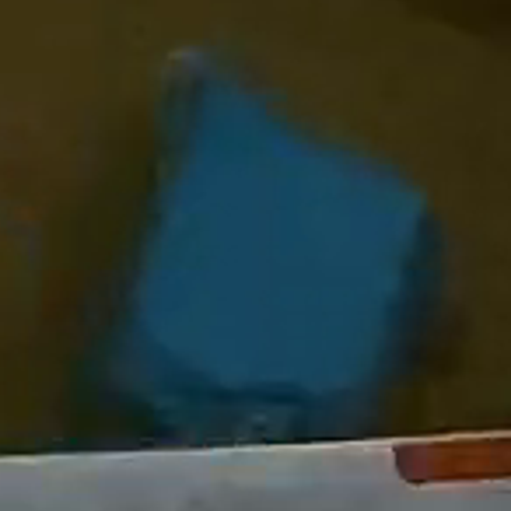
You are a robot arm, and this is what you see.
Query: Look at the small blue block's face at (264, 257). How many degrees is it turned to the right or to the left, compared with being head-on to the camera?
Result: To the right by 5°
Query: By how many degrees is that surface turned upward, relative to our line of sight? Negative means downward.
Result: 31
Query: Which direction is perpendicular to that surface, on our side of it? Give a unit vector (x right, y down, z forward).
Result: x=0.08, y=-0.51, z=-0.85
